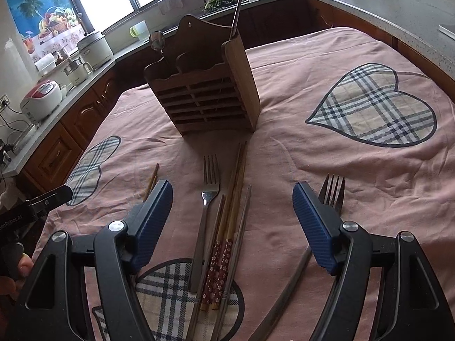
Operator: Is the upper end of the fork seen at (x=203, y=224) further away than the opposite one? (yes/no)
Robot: Yes
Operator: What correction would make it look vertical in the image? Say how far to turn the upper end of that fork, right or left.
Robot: Turn it 10 deg left
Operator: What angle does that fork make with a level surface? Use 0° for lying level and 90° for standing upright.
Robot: 0 deg
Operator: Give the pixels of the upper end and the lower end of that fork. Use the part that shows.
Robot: (x=216, y=154) and (x=192, y=292)
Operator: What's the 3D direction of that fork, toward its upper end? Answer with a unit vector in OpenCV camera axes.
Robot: [0.10, -0.78, 0.62]
